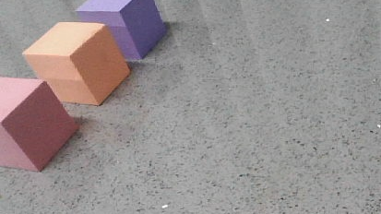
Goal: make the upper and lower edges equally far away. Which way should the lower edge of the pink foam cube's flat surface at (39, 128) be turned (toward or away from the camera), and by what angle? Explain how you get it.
Normal (right, down, forward): [0.83, 0.07, -0.55]
Result: Turn it toward the camera by 6°
